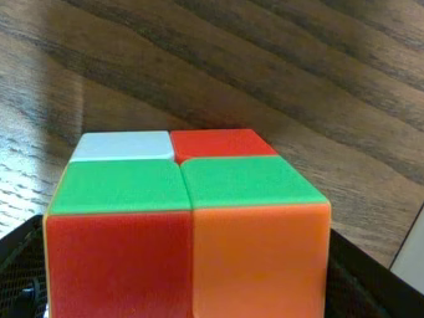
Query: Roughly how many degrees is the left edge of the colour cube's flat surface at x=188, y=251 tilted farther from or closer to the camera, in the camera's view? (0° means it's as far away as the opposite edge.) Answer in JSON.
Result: {"direction": "closer", "degrees": 8}
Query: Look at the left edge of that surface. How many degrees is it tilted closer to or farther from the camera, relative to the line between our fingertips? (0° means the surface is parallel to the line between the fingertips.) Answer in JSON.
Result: {"direction": "closer", "degrees": 5}
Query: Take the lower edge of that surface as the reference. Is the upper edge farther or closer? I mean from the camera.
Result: Closer
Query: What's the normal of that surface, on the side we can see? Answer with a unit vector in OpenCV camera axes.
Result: x=0.18, y=0.28, z=-0.94
